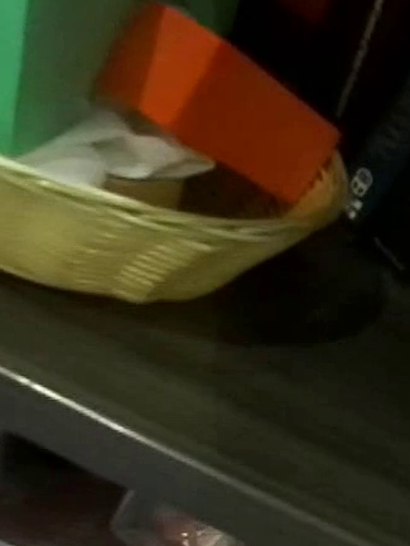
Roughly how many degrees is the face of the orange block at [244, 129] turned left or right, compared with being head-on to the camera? 33 degrees right
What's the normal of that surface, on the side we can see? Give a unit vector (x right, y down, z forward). (0.50, 0.44, -0.75)
